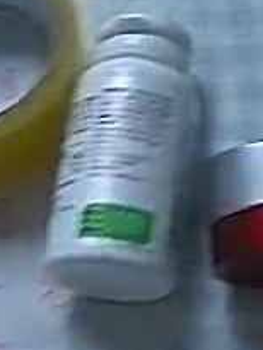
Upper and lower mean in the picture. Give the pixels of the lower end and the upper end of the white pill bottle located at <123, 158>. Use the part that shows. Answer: <103, 300> and <143, 16>
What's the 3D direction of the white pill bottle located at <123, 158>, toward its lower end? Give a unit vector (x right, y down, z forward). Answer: [-0.12, 0.90, -0.42]
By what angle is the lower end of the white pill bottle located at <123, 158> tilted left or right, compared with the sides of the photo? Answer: Left by 8°
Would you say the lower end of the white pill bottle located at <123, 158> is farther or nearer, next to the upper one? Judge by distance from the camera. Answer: Nearer
